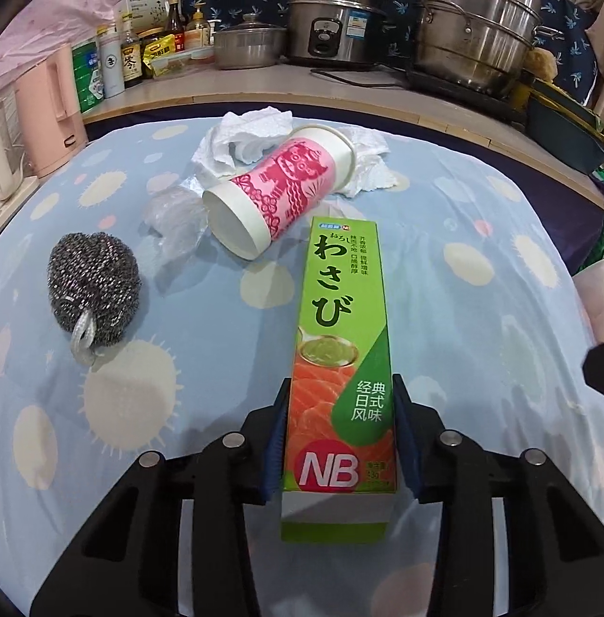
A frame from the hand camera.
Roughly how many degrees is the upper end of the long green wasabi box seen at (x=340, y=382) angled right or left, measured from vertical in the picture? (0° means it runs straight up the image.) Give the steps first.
Ends: upper (x=345, y=218); lower (x=336, y=544)
Result: right by 2°
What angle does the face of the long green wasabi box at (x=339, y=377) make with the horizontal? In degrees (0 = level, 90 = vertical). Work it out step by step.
Normal (right, down, forward): (0.02, -0.60, -0.80)
Up: (0.04, -0.57, -0.82)
Result: 3°
